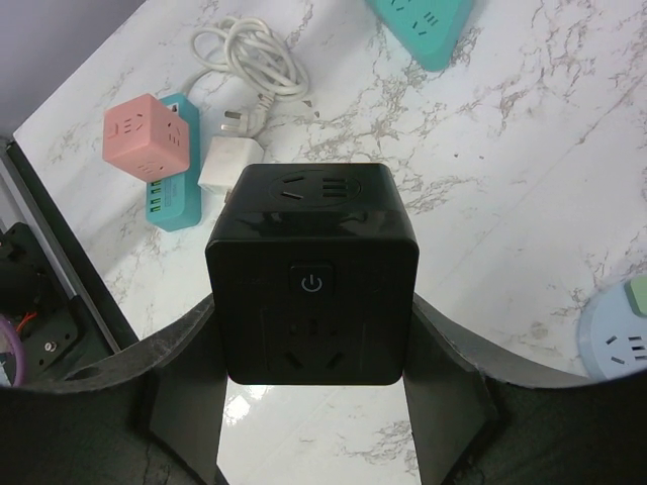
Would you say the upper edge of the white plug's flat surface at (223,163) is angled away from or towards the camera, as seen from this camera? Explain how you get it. Normal (right, down, forward): (-0.27, -0.29, -0.92)
Result: away from the camera
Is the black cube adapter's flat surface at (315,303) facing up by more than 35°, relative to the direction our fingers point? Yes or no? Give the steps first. Normal (right, down, forward): (0.00, 0.50, -0.87)
Fingers: (-0.01, -0.76, 0.65)
Result: no
